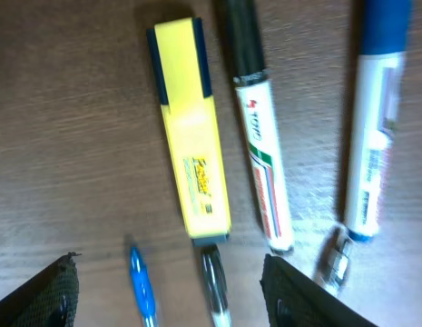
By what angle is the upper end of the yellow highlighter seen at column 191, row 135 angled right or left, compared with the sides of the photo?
left by 10 degrees
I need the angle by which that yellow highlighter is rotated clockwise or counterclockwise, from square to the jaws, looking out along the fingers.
counterclockwise by 12 degrees
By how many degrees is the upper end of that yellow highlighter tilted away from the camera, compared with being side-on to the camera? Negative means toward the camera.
-23
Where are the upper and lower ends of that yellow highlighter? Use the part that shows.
column 170, row 21 and column 211, row 244
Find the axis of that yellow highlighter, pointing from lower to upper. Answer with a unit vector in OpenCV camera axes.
x=-0.14, y=-0.89, z=-0.44
